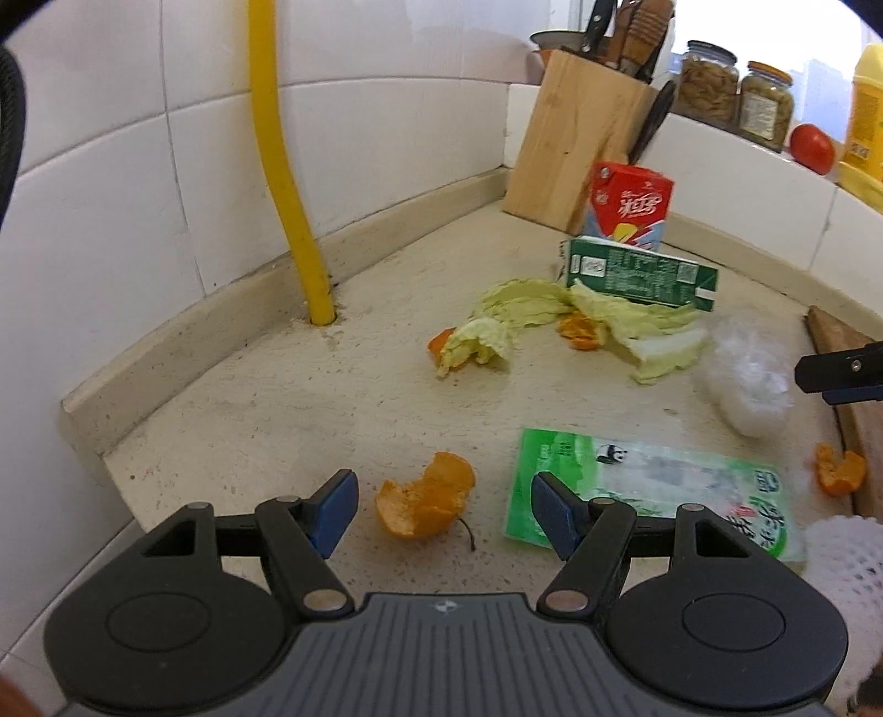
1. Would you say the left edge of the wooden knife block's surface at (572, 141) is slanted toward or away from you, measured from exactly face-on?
away from me
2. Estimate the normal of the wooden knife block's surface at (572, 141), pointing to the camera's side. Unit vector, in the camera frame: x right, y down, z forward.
(-0.64, 0.47, -0.61)
